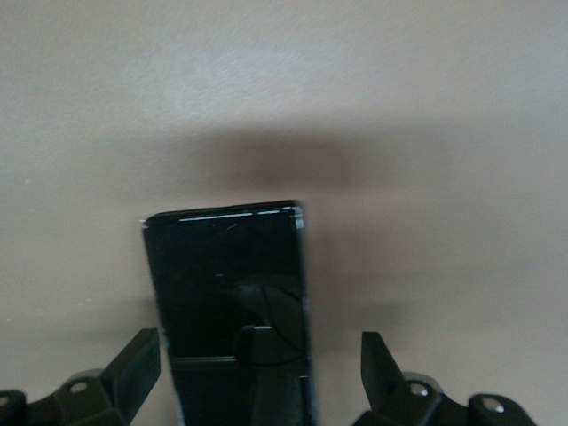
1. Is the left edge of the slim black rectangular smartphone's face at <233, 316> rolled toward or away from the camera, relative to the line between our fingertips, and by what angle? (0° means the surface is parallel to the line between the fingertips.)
0 degrees
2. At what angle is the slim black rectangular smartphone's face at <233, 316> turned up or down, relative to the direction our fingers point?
6 degrees down
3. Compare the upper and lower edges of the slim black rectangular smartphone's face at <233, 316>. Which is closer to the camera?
the upper edge
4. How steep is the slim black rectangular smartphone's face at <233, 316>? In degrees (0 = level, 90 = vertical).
1 degree
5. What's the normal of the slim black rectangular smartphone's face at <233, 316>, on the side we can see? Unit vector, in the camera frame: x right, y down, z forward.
[0.01, 0.22, -0.98]
